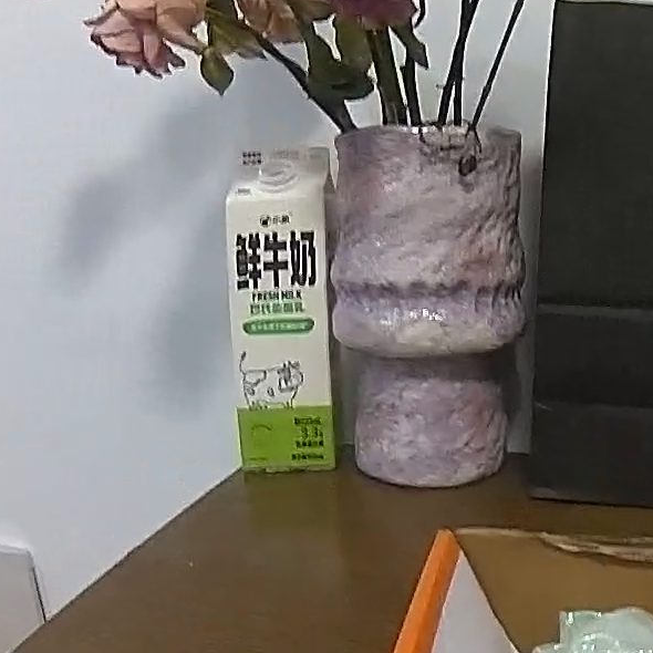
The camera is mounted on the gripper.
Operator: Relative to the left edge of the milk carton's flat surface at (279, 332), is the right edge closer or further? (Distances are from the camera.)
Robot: Closer
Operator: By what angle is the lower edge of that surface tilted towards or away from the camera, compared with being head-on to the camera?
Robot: 9° away
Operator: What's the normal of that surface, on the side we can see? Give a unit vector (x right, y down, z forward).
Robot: (-0.15, 0.14, -0.98)
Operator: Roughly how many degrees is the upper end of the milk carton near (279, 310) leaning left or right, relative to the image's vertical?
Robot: 2° left
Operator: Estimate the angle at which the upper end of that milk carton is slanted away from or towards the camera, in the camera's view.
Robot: 6° towards
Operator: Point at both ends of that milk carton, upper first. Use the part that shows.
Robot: (277, 149) and (288, 471)
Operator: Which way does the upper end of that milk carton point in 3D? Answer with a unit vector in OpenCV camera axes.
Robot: (-0.04, -0.99, -0.13)
